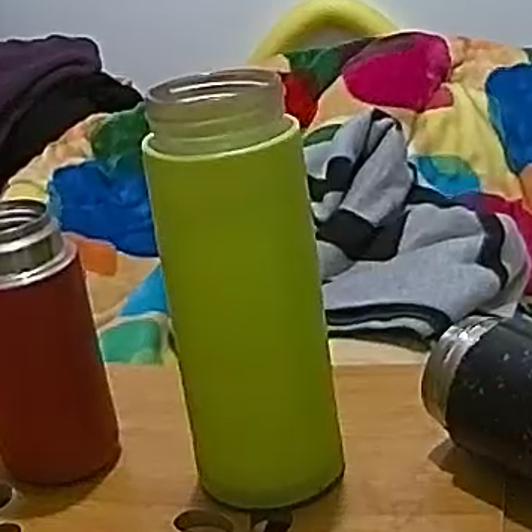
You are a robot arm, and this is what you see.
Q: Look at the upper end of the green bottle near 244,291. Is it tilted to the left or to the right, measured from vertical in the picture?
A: left
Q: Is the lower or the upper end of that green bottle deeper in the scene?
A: lower
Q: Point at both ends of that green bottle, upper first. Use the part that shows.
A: 210,74 and 279,507
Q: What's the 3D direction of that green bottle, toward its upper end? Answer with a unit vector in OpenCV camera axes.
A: x=-0.13, y=-0.91, z=-0.39
